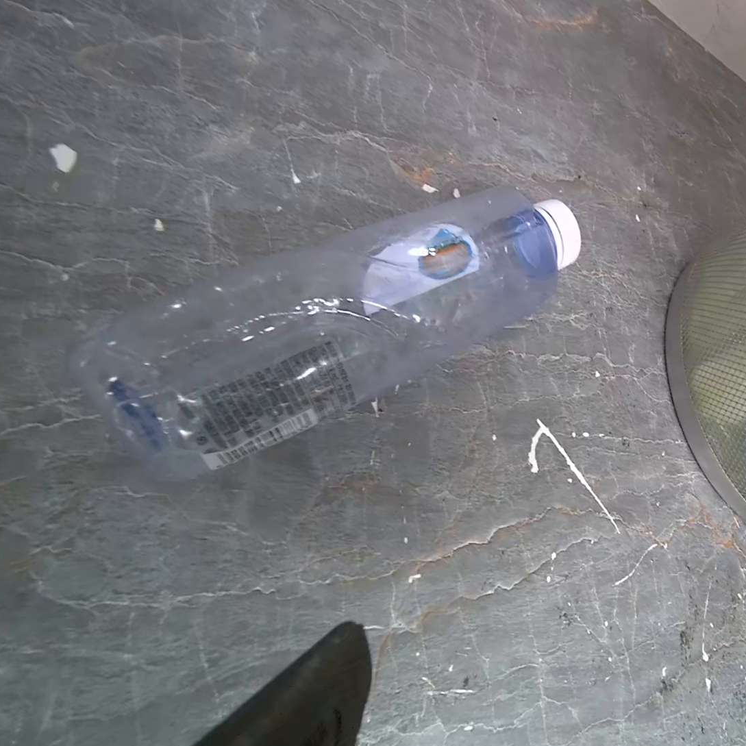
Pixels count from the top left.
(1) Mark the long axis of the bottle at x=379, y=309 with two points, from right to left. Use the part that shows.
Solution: x=575, y=219 and x=112, y=433
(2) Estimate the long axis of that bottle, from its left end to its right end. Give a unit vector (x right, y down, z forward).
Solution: x=0.84, y=-0.48, z=0.24
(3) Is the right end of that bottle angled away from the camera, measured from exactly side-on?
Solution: Yes.
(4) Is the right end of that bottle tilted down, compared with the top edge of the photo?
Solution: No.
